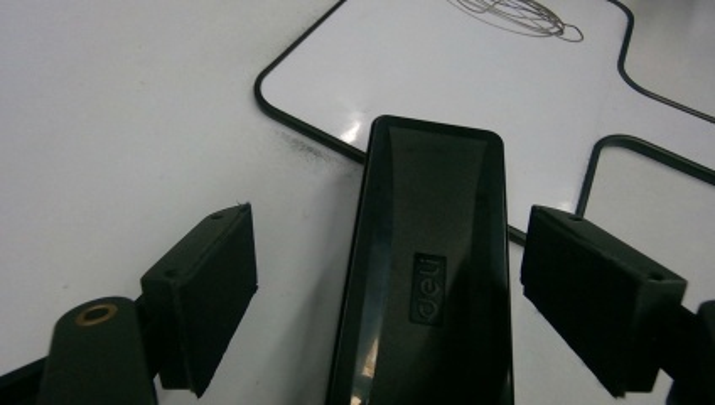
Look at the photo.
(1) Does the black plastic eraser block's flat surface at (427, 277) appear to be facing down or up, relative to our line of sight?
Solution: up
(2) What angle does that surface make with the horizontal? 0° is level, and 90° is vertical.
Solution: 5 degrees
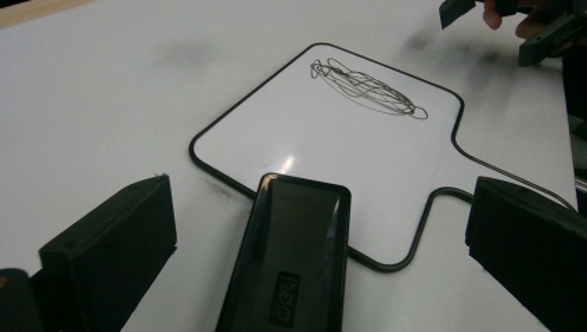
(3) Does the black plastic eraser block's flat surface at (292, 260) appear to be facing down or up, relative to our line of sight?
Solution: up
